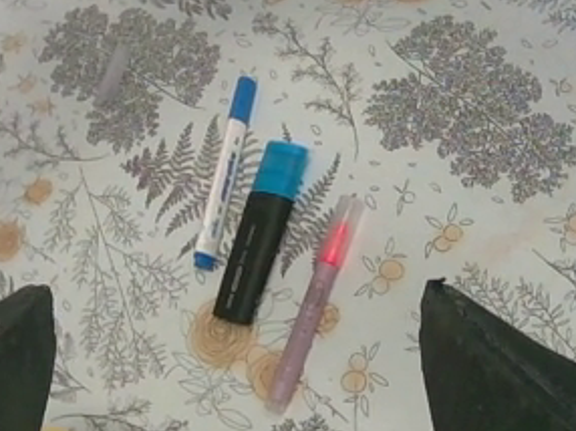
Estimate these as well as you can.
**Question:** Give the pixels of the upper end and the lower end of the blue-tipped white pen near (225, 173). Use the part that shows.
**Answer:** (248, 77) and (202, 269)

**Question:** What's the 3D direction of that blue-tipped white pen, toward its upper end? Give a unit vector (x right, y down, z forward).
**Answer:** (0.19, -0.92, 0.35)

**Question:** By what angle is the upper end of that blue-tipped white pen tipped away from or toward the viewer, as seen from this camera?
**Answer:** Away by 23 deg.

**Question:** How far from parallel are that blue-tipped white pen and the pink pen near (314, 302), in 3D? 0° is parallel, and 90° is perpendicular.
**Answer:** 12 deg.

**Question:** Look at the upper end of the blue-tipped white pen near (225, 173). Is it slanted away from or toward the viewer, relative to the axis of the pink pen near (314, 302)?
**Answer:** Away.

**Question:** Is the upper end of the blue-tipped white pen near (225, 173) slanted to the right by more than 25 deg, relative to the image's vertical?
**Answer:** No.

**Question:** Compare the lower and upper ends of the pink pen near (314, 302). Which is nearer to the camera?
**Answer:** Lower.

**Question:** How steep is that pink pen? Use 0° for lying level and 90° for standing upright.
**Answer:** 1 deg.

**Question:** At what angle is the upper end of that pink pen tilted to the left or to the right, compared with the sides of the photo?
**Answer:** Right by 21 deg.

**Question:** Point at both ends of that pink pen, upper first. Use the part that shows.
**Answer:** (354, 197) and (274, 409)

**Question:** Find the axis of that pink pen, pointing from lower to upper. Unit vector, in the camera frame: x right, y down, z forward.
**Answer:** (0.36, -0.90, 0.24)

